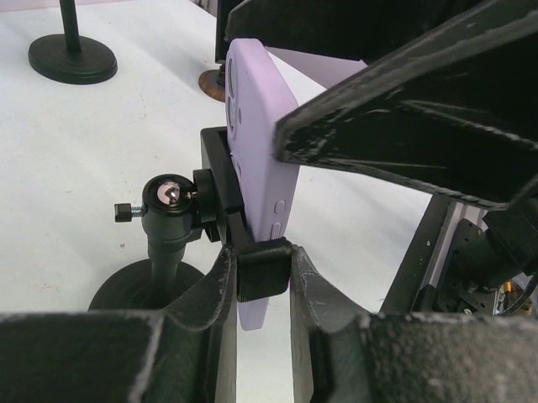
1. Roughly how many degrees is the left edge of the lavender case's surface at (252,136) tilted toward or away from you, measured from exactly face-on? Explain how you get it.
Normal (right, down, forward): (-0.95, 0.10, -0.29)
Result: 75° away
